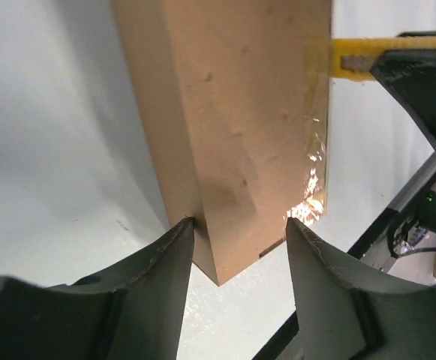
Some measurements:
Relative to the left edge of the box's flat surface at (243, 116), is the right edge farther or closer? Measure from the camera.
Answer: farther
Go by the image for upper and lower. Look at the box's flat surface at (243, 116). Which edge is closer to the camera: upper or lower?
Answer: the upper edge
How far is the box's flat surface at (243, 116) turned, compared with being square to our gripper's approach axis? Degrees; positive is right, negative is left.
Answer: 42
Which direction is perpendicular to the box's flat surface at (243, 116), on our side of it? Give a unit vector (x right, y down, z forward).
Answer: [0.58, 0.32, -0.75]
